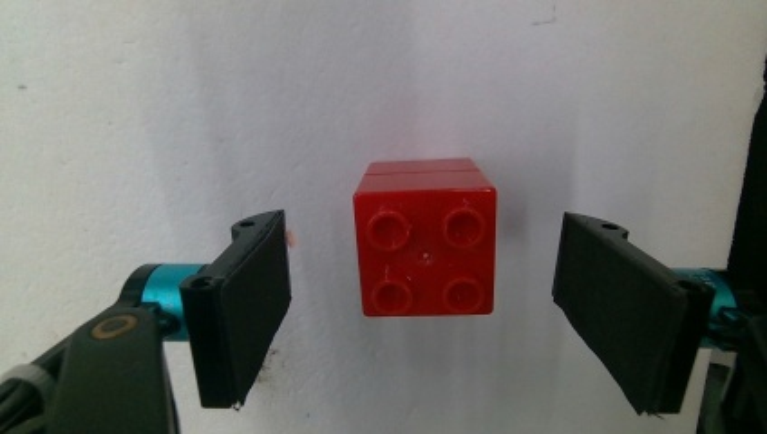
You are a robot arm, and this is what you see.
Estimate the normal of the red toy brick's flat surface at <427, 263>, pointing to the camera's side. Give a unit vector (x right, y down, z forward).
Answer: [-0.04, 0.26, -0.97]
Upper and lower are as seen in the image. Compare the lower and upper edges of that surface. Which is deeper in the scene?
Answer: lower
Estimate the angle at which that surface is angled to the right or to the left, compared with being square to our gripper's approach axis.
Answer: 2° left
